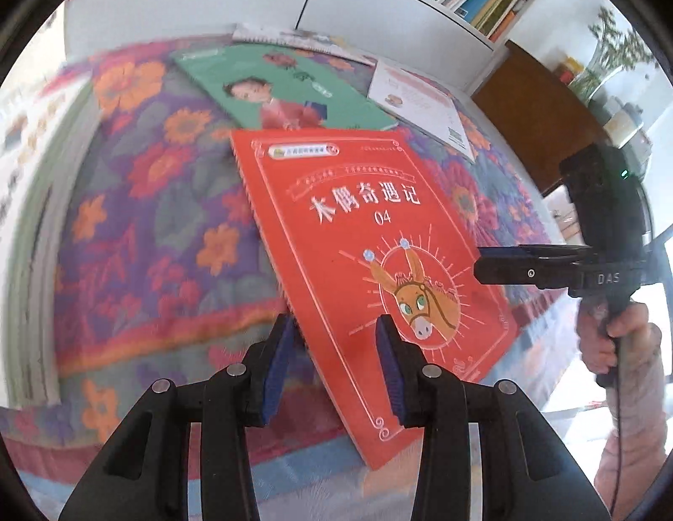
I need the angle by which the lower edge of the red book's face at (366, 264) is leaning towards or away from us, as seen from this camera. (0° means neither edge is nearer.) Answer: towards by 25 degrees
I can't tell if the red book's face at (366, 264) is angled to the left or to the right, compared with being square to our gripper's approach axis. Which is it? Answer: right
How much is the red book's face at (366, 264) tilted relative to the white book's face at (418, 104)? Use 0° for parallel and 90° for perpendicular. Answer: 1 degree
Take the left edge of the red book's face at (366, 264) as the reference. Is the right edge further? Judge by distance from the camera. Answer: yes
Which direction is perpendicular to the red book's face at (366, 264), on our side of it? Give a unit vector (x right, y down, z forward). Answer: x=0.36, y=-0.39, z=-0.85
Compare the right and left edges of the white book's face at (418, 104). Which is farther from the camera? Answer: right
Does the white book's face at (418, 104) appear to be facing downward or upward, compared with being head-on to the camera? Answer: up
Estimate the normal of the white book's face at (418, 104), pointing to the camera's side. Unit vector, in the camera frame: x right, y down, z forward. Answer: x=0.37, y=-0.41, z=-0.84
